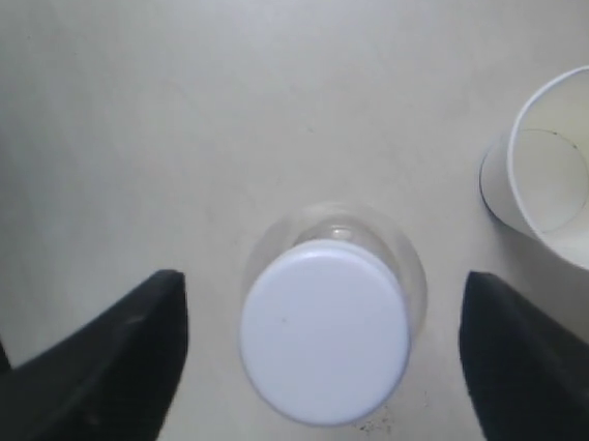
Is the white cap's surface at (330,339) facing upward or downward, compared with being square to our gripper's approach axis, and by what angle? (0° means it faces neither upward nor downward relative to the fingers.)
27° upward
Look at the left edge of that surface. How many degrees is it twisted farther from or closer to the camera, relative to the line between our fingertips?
5° farther from the camera
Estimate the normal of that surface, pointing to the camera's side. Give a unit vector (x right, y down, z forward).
x=-0.13, y=-0.02, z=-0.99
